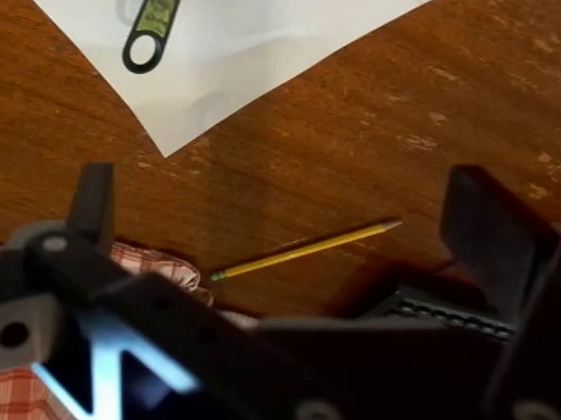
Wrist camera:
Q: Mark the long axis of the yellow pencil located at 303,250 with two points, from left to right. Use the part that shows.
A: 210,277 and 401,222
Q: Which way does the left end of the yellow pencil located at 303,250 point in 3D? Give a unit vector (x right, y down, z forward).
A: [-0.95, 0.31, 0.10]
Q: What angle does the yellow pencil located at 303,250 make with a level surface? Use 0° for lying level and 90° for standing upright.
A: 0°
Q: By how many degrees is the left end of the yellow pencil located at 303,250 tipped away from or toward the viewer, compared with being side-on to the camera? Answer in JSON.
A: {"direction": "away", "degrees": 5}
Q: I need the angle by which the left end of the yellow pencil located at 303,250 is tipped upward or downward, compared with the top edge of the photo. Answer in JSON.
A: {"direction": "down", "degrees": 16}
